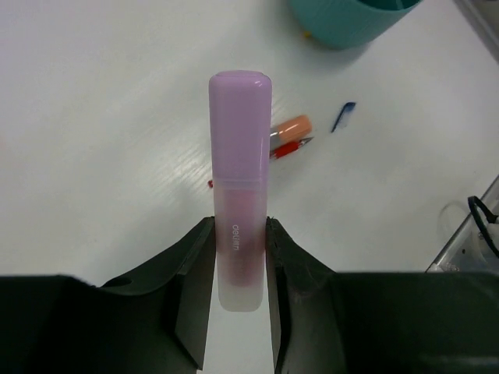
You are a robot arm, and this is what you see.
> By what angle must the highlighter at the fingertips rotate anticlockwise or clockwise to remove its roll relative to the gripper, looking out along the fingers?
turn it 3 degrees anticlockwise
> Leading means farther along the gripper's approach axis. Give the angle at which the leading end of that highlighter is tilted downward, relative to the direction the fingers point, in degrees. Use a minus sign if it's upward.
-66
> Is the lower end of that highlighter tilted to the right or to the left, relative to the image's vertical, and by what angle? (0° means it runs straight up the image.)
1 degree left
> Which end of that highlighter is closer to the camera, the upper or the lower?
upper
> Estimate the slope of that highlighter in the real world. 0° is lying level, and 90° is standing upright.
29 degrees
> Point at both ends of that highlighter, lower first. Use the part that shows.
<238, 311> and <242, 71>
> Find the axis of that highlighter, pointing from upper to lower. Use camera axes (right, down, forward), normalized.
[-0.03, 0.90, 0.43]
